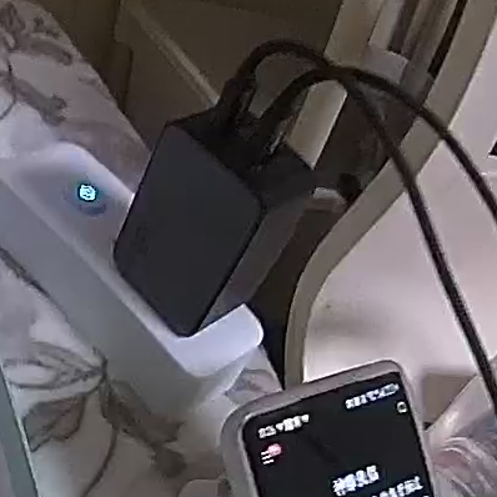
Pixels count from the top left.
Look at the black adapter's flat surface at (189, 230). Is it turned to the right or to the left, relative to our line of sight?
to the left
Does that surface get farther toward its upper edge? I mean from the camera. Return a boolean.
false
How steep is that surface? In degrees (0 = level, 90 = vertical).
89 deg
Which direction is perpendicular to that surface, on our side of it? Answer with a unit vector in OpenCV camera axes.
[-0.54, 0.30, -0.78]
